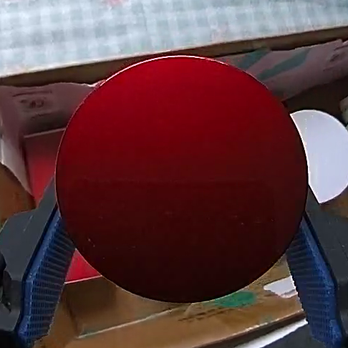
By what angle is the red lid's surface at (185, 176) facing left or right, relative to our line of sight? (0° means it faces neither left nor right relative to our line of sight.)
3° right
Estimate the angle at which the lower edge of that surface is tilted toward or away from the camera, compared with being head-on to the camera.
0°
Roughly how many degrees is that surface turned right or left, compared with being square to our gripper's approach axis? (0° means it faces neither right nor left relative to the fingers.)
2° right
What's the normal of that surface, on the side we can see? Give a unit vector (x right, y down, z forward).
(0.02, -0.01, -1.00)
